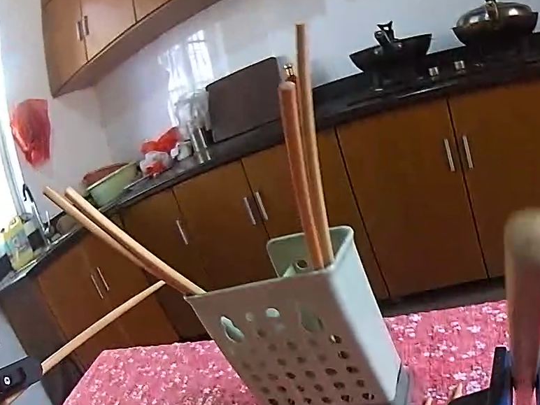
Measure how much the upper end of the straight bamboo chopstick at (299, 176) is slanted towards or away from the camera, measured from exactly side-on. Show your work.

Ends: upper (287, 82); lower (317, 269)
Axis, lower to upper (right, down, forward): (-0.21, -0.75, -0.63)
Result: 38° towards the camera

